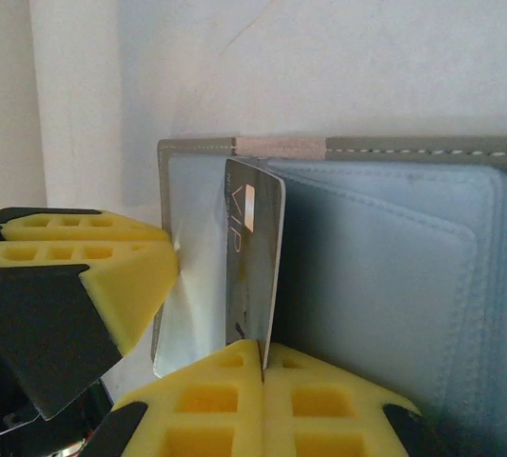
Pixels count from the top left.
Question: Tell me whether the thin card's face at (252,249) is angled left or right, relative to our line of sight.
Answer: left

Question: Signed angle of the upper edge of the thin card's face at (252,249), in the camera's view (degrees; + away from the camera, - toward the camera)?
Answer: -4

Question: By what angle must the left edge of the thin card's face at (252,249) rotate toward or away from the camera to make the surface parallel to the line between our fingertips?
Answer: turn it toward the camera by 70°

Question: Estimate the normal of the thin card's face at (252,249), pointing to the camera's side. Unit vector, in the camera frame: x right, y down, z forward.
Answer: x=-0.95, y=0.01, z=-0.31

